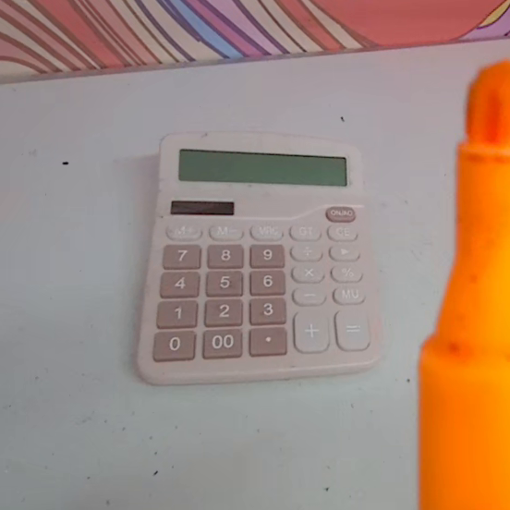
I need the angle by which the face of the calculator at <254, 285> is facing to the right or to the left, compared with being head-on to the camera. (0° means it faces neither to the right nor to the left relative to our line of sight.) 0 degrees.
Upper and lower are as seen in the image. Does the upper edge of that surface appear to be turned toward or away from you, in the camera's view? Away.
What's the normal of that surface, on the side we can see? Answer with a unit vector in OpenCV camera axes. [0.00, -0.61, -0.79]
